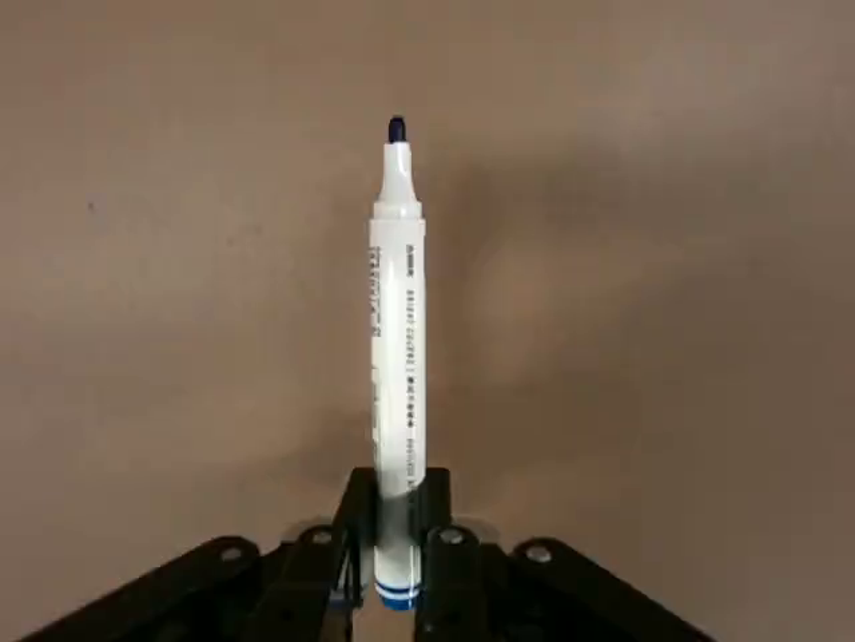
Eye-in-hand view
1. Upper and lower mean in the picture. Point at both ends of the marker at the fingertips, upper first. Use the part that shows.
(398,116) and (397,609)
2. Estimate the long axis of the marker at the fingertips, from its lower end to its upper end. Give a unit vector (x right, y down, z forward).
(0.01, -0.99, -0.11)
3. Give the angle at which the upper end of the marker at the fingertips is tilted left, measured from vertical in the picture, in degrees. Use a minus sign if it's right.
0
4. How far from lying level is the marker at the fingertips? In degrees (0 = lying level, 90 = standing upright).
4 degrees
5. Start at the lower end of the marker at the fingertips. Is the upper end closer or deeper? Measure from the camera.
closer
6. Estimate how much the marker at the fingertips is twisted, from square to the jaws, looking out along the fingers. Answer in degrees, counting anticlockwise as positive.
-1
